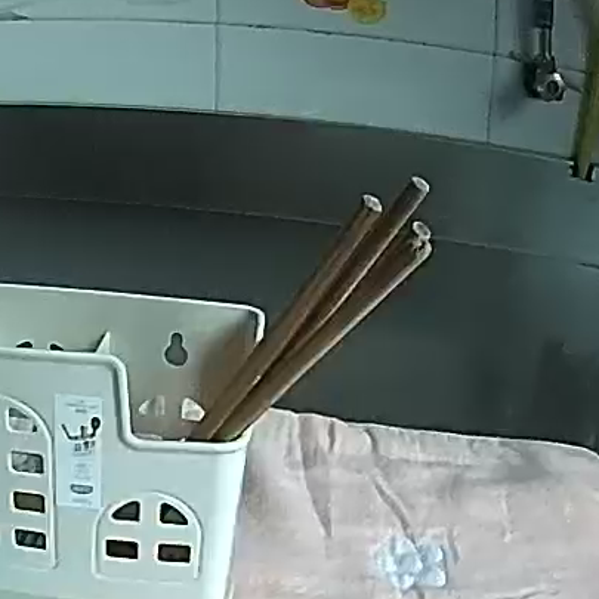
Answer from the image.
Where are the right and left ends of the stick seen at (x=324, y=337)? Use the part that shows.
(x=430, y=232) and (x=214, y=441)

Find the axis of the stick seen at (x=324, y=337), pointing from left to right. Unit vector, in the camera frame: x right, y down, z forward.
(0.57, -0.59, -0.58)

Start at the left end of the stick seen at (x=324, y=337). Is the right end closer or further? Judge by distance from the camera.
Closer.

